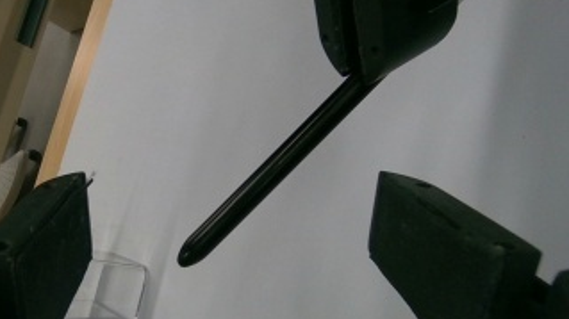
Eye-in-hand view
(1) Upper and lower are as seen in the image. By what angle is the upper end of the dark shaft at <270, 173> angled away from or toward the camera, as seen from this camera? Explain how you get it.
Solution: Ends: upper <368, 75>; lower <180, 264>
Axis, lower to upper (right, down, forward): [0.69, -0.71, 0.15]
Result: 6° away from the camera
